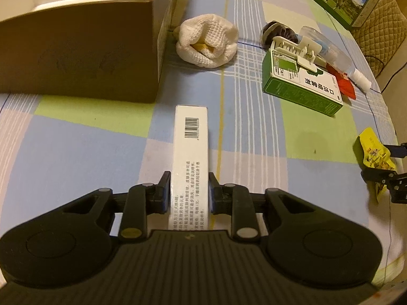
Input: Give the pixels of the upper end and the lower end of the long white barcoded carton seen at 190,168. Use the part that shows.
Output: 191,105 and 188,230
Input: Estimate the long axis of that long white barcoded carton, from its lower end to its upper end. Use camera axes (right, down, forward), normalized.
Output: (0.00, -0.95, 0.32)
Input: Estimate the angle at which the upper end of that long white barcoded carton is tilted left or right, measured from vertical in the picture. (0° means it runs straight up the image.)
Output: Right by 2°
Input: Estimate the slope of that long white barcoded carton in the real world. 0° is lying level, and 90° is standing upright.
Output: 0°
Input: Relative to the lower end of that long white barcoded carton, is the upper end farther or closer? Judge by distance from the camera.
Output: Farther
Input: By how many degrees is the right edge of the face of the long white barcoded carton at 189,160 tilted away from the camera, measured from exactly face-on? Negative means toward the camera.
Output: 2
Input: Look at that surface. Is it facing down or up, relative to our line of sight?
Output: Up
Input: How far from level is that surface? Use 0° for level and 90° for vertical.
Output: 4°
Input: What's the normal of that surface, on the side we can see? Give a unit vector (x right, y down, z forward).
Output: (0.10, -0.32, -0.94)
